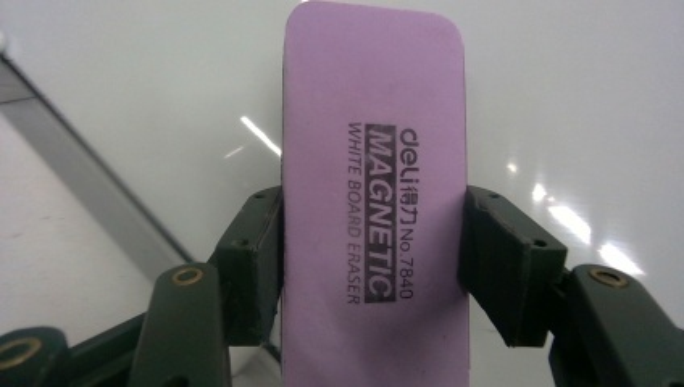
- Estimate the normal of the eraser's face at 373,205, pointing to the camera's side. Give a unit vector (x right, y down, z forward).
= x=0.12, y=-0.04, z=-0.99
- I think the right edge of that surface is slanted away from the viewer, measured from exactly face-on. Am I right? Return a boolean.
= true
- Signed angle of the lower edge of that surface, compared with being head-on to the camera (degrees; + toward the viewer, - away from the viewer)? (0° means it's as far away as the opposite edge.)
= 0
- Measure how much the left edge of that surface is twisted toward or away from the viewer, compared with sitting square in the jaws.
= 6 deg toward the viewer
